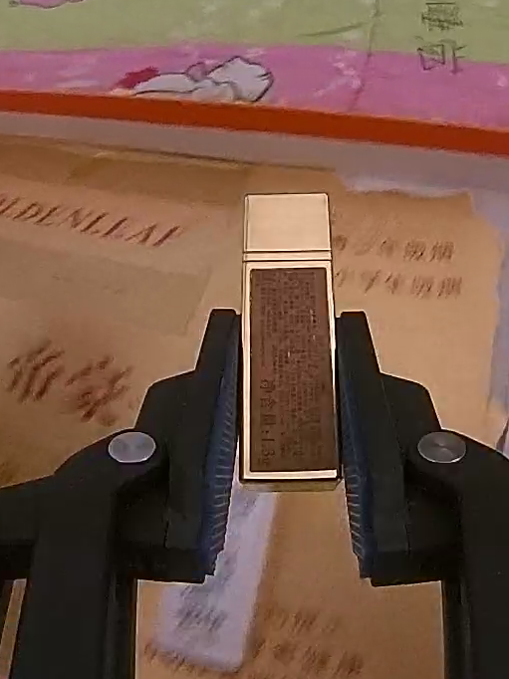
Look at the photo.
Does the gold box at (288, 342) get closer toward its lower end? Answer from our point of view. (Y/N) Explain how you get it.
Ends: lower (288, 489); upper (289, 193)
Axis, upper to lower (right, down, forward): x=-0.03, y=0.91, z=-0.41
Result: Y
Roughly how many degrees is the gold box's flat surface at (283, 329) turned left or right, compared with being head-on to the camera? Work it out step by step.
Normal (right, down, forward): x=-0.10, y=-0.42, z=-0.90
Result: 4 degrees left
